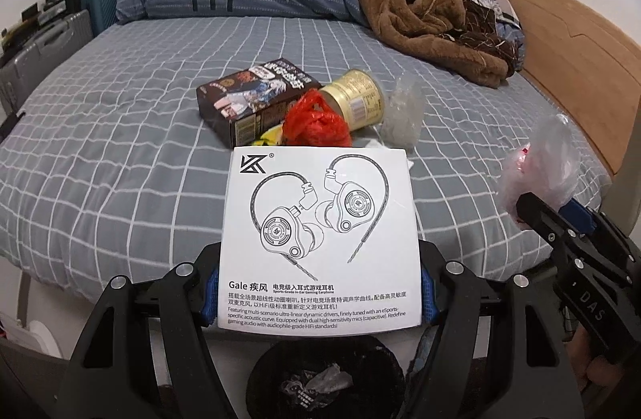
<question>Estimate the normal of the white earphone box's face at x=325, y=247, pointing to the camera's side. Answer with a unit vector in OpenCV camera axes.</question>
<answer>x=0.06, y=-0.30, z=-0.95</answer>
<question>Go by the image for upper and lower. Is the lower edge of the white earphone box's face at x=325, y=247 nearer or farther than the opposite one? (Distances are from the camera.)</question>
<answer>Nearer</answer>
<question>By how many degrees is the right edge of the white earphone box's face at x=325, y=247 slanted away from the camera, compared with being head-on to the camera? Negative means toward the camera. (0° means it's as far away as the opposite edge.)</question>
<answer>4</answer>
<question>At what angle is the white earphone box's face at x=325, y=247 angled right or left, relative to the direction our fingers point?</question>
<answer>Right by 3 deg</answer>
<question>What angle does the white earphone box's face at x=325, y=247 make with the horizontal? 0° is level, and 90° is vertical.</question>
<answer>18 deg</answer>
